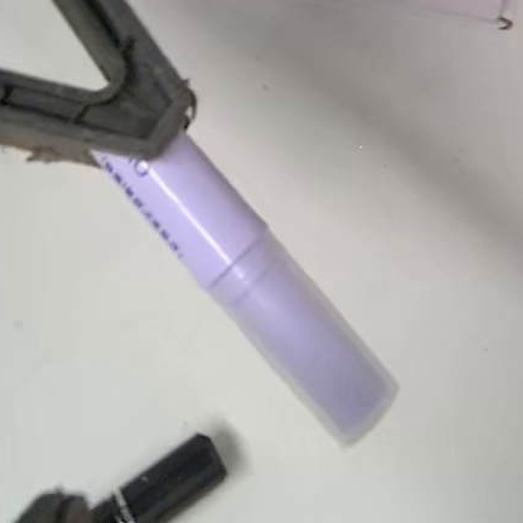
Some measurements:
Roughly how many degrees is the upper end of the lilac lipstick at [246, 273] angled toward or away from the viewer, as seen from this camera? toward by 5 deg
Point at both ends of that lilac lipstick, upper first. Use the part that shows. [124, 129] and [375, 424]
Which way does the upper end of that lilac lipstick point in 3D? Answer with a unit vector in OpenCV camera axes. (-0.68, -0.73, -0.09)
